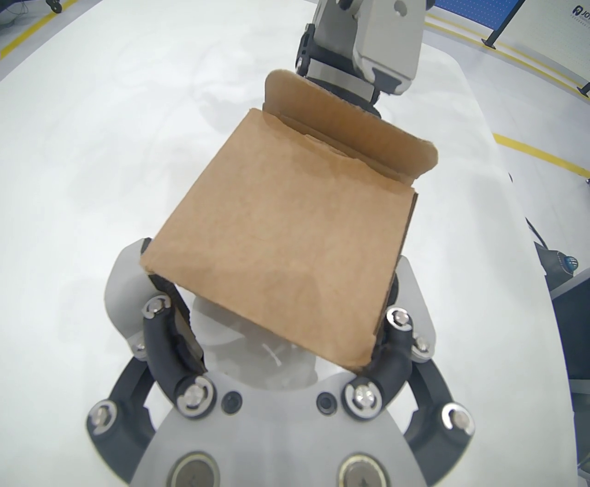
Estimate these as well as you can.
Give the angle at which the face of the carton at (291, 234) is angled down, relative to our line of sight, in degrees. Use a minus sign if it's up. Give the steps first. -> Normal (right, down, forward): [0.24, -0.39, -0.89]
Result: -26
